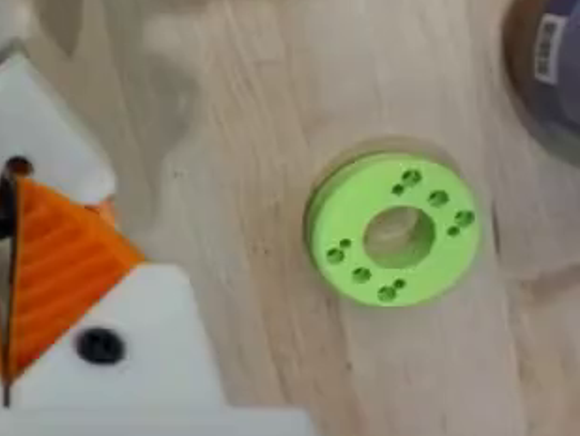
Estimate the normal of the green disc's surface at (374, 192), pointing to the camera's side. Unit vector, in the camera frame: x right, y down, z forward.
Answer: [0.30, 0.35, -0.89]
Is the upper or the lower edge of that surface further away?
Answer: lower
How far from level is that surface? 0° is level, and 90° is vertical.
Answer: 0°
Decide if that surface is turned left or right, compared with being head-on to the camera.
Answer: right
